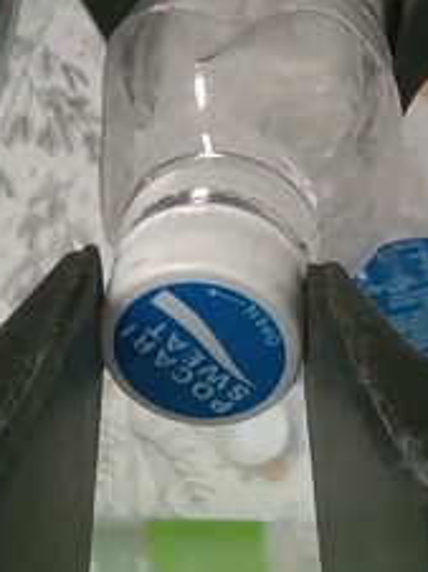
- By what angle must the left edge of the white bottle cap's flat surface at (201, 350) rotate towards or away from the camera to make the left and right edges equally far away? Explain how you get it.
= Normal (right, down, forward): x=-0.02, y=0.59, z=-0.81
Result: turn it 2° towards the camera
